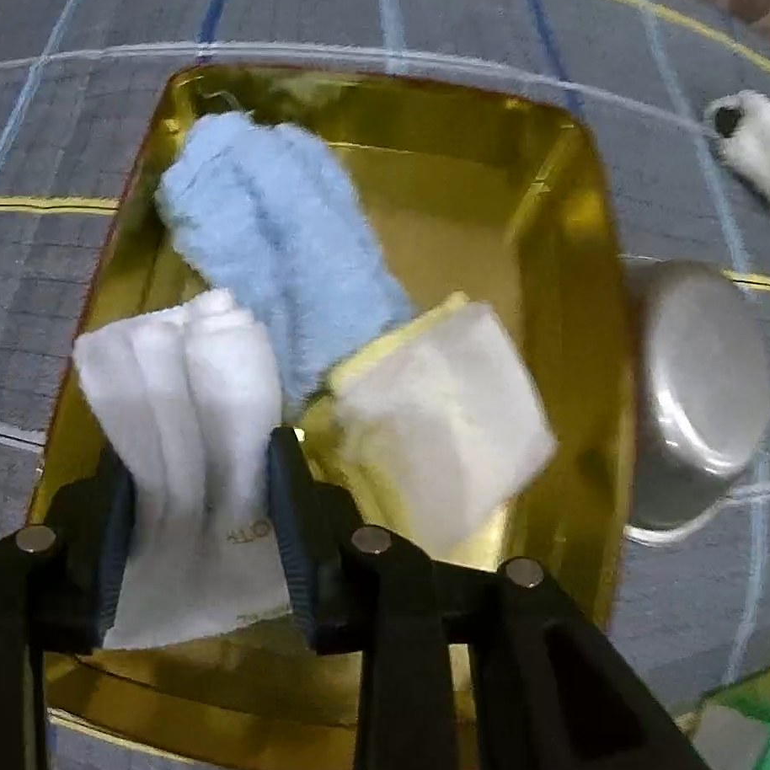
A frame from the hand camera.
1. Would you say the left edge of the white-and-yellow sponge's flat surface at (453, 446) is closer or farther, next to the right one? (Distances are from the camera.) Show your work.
Normal (right, down, forward): [0.39, 0.01, -0.92]
Result: Closer.
